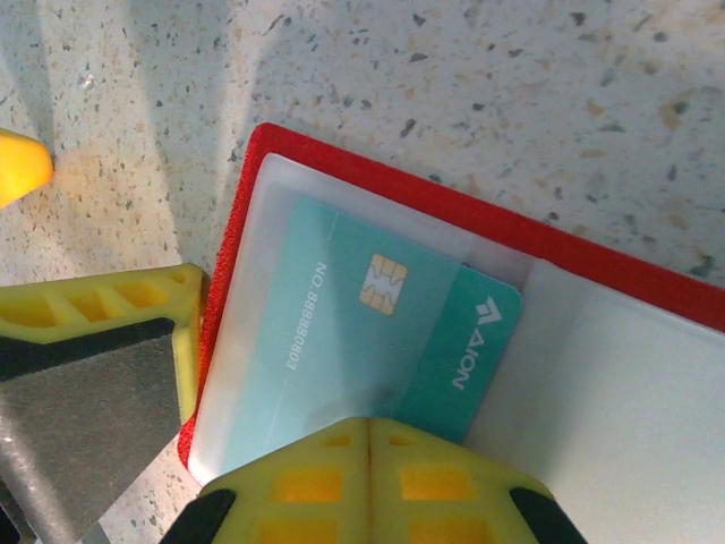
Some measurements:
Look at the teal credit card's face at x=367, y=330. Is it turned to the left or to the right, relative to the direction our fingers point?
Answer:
Left.
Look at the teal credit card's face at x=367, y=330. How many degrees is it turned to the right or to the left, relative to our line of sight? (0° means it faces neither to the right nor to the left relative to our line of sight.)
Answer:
30 degrees left.
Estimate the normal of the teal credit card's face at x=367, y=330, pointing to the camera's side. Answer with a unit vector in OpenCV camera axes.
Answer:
[-0.51, 0.06, -0.86]
